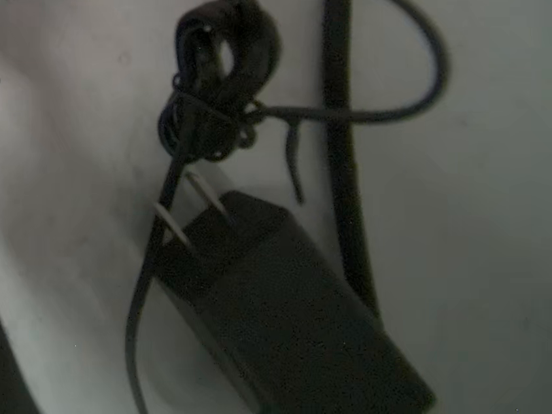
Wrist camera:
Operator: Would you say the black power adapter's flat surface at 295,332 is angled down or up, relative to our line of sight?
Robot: Down.
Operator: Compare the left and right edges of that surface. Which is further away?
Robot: Right.
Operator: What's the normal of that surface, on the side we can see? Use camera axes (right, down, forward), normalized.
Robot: [0.56, 0.11, -0.82]
